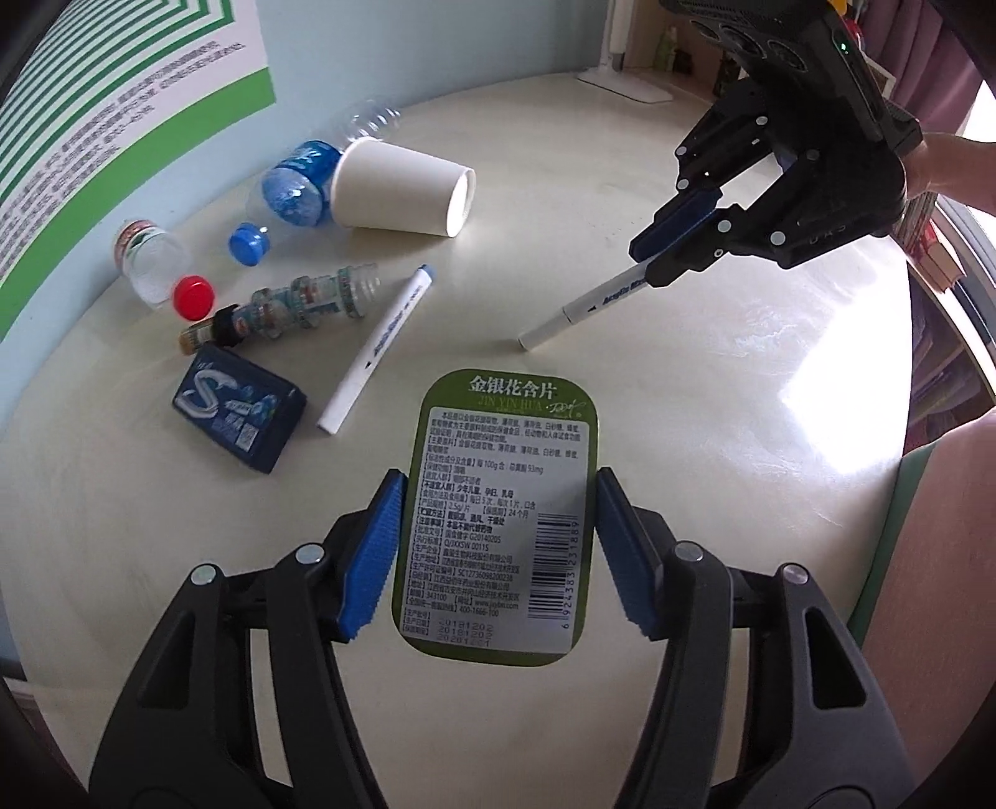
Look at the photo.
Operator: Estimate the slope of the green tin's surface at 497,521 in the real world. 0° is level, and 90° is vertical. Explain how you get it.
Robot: Normal (right, down, forward): x=0.00, y=-0.36, z=-0.93
Up: x=0.02, y=-0.43, z=-0.90
Result: 5 degrees
